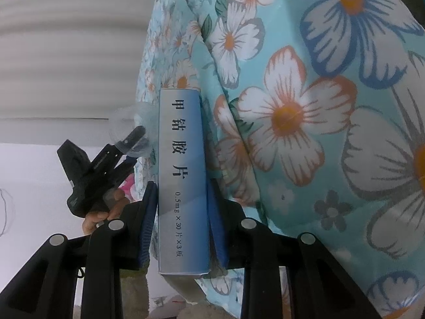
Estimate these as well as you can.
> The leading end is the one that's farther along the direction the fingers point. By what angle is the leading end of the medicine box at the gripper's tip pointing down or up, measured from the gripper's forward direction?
45° up
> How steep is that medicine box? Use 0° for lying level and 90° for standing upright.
6°
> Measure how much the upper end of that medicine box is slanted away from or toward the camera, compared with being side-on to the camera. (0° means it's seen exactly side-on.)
22° away
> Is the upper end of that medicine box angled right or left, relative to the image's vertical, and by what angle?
2° left
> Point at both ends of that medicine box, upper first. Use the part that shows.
(180, 88) and (186, 276)
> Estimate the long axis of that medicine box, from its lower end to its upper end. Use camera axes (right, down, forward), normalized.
x=-0.09, y=-0.91, z=0.40
